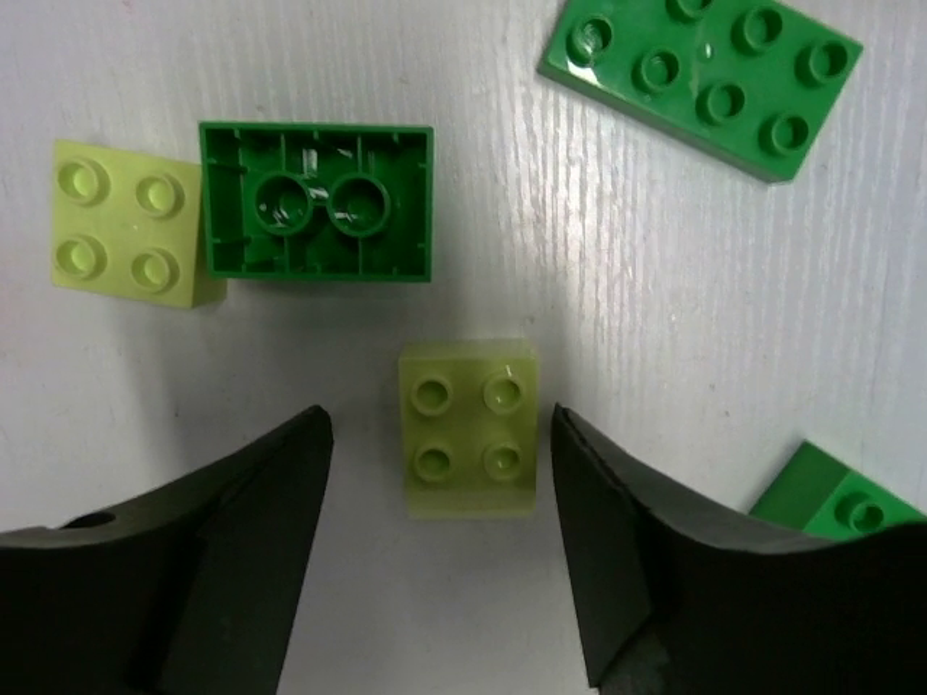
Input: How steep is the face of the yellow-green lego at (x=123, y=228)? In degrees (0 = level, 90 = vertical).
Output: 1 degree.
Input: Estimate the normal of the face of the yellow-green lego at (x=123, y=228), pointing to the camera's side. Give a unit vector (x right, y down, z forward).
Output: [0.00, 0.20, -0.98]
